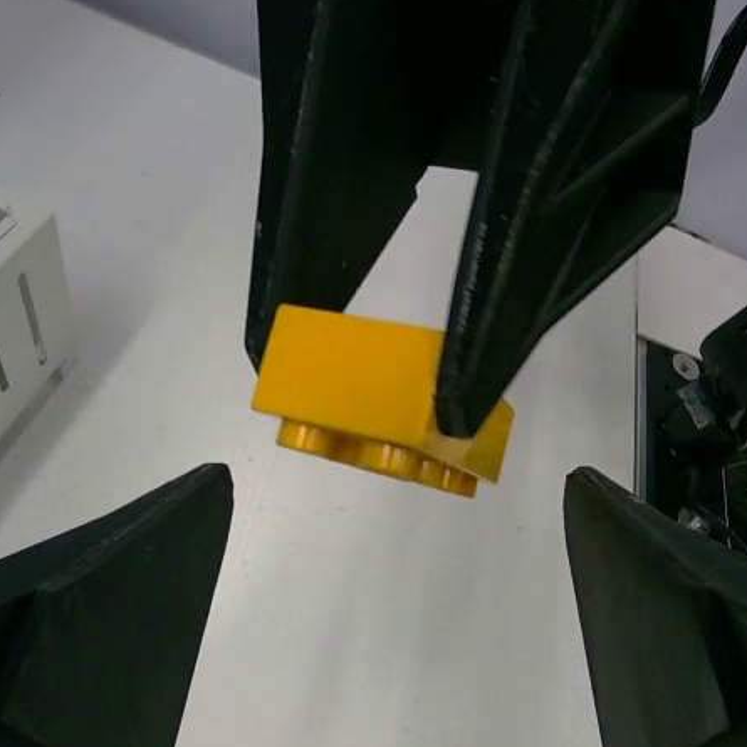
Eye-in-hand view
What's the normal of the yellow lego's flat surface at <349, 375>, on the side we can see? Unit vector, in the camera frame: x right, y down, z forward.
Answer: [-0.33, -0.18, -0.93]
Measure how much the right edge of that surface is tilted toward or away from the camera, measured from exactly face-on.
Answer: 22 degrees toward
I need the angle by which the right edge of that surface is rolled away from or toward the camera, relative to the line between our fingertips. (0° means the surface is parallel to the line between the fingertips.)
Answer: 15 degrees toward
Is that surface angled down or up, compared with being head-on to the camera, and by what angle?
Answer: 11 degrees up
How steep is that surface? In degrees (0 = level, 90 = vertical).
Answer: 41 degrees
